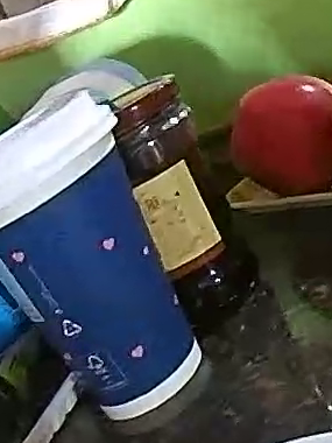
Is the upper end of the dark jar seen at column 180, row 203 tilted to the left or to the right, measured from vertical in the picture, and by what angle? 20 deg to the left.
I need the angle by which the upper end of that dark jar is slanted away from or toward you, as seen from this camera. 9 deg toward me.
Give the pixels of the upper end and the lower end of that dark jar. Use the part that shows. column 139, row 85 and column 226, row 321
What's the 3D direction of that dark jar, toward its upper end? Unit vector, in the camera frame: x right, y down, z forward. (-0.38, -0.91, -0.17)
